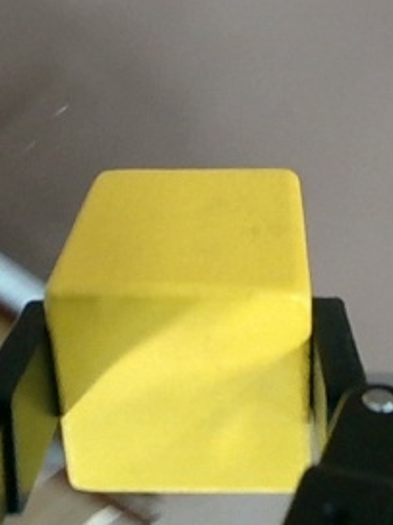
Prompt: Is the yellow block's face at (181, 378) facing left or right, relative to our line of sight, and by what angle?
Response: left by 9°

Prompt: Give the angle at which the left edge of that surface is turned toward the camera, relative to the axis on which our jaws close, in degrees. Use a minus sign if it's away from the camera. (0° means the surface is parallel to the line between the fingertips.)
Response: -5

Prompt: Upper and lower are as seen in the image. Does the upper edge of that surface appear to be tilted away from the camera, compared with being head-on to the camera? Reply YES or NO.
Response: NO

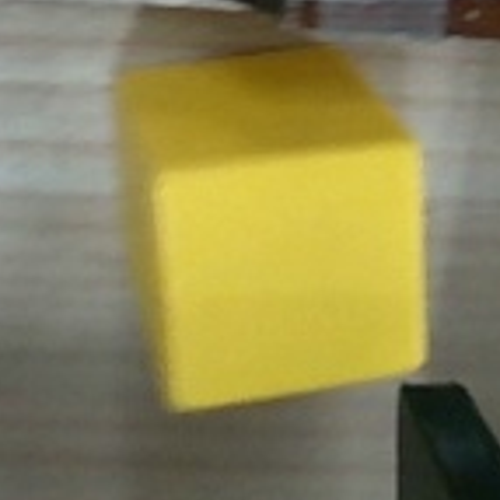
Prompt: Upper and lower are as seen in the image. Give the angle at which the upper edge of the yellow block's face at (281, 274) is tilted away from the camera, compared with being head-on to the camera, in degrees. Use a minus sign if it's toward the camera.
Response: -31

